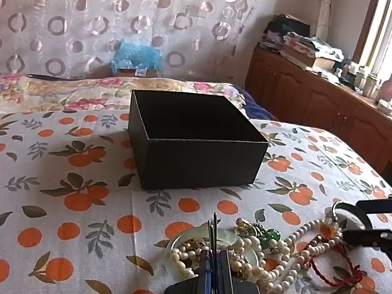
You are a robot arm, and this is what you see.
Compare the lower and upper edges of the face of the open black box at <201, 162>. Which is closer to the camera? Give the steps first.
Normal (right, down, forward): x=0.30, y=0.53, z=-0.79
Result: Upper.
